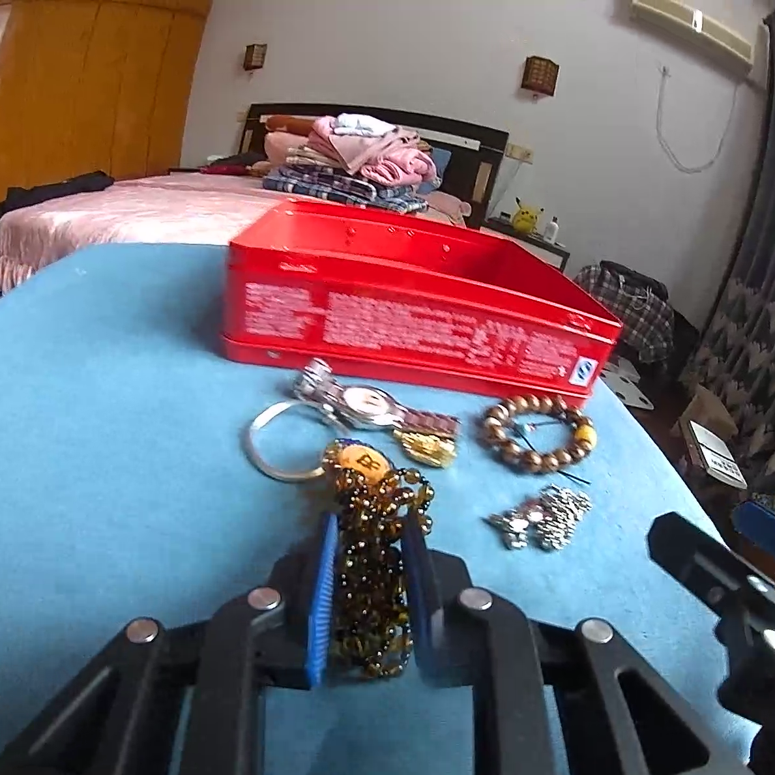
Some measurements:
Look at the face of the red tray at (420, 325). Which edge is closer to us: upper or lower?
upper
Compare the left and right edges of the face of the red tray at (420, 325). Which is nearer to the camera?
left
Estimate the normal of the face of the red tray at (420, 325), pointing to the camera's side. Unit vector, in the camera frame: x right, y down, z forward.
[0.09, 0.52, -0.85]
